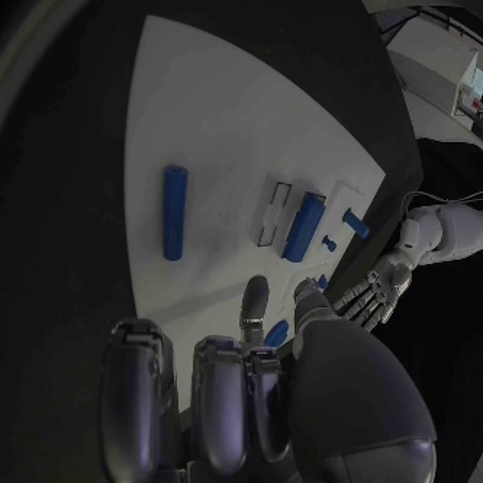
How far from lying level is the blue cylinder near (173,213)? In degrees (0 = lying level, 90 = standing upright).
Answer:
1 degree
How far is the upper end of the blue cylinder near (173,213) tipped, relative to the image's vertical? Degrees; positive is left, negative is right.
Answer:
-3
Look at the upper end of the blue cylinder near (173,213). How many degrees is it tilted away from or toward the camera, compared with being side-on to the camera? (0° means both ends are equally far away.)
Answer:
toward by 26 degrees
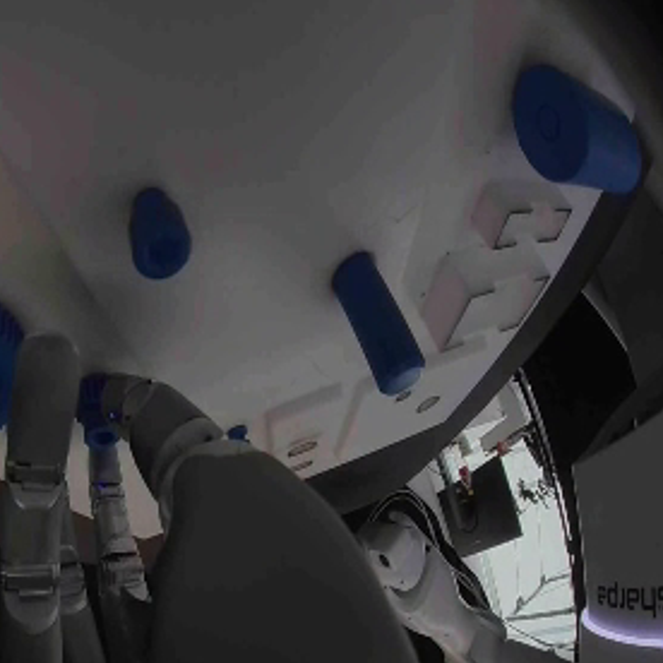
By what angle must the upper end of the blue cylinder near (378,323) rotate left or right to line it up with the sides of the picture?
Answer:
turn it right by 27 degrees
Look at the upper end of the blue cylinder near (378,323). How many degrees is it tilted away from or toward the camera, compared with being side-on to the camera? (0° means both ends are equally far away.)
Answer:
away by 27 degrees
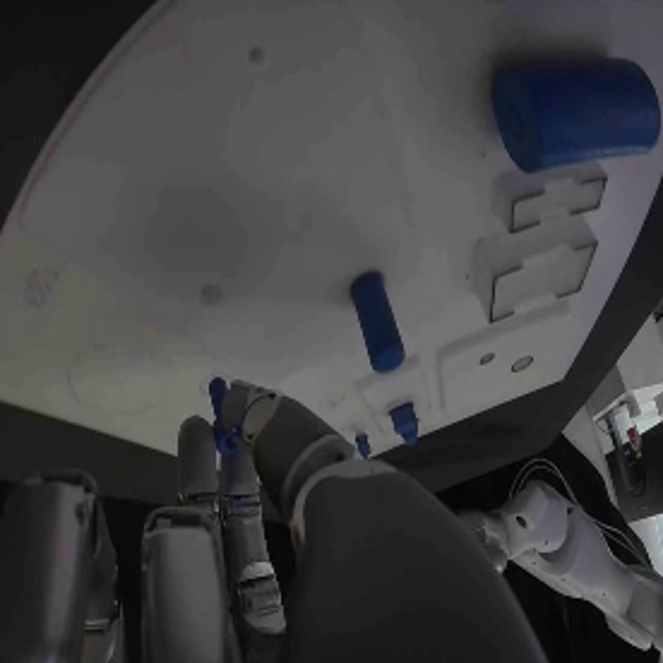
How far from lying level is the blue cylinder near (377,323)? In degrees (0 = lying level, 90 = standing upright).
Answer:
88 degrees
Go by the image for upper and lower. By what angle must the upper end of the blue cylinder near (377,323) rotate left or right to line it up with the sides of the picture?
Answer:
turn it right by 17 degrees
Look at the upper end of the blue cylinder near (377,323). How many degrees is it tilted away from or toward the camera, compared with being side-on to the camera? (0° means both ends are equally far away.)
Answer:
away by 32 degrees
